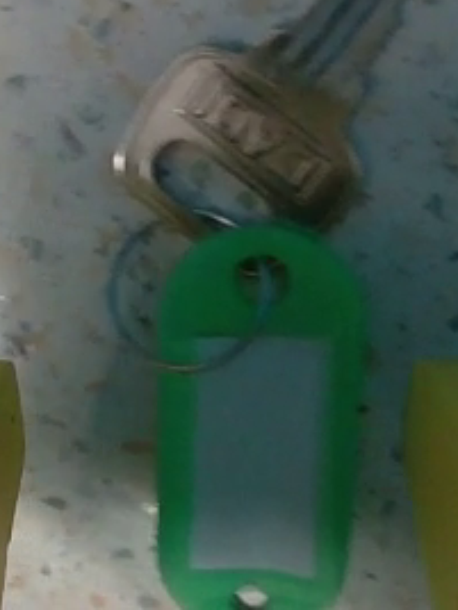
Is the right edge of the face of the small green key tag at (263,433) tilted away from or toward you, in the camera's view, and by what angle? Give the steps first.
Normal (right, down, forward): [-0.05, 0.34, -0.94]
Result: Toward me by 1°.
